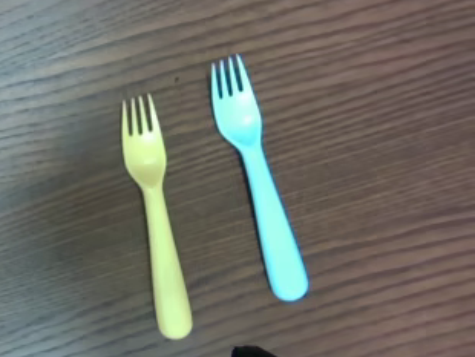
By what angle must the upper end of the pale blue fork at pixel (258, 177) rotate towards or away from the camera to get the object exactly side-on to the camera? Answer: turn it away from the camera by 14 degrees
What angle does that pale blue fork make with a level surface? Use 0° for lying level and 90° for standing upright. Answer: 1 degree
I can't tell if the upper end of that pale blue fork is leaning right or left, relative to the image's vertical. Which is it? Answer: left
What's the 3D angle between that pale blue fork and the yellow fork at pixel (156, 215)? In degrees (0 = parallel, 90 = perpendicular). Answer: 8 degrees
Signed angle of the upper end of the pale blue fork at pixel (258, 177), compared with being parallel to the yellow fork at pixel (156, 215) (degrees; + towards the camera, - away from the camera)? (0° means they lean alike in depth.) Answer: 3
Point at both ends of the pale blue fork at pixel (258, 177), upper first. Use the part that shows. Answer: (220, 60) and (297, 300)
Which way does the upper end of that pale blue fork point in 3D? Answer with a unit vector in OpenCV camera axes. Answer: [-0.28, -0.94, -0.22]
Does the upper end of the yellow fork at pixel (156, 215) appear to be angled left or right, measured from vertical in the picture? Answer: left
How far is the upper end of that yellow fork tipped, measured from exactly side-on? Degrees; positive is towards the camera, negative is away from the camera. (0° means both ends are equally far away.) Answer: 13
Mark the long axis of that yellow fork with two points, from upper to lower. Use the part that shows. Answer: (134, 98) and (179, 339)
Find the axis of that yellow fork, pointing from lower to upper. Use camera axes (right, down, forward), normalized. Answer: [-0.15, -0.97, -0.17]
